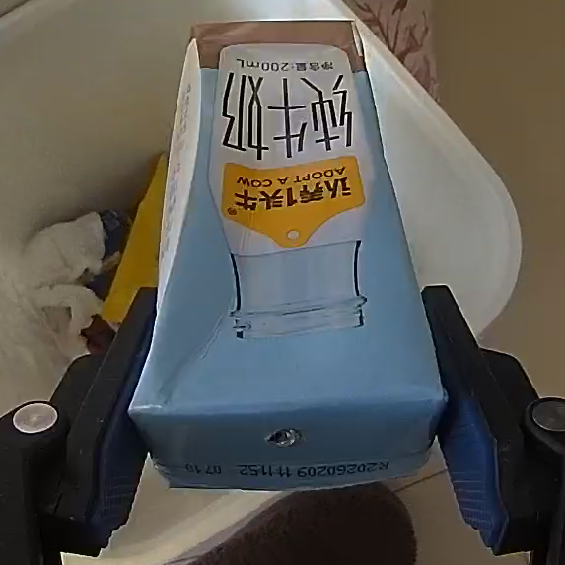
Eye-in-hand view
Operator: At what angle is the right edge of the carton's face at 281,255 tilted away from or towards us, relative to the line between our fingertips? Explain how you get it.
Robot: Normal (right, down, forward): x=-0.05, y=-0.59, z=-0.81
Line between the fingertips: x=1.00, y=0.00, z=-0.02
Result: towards by 2°
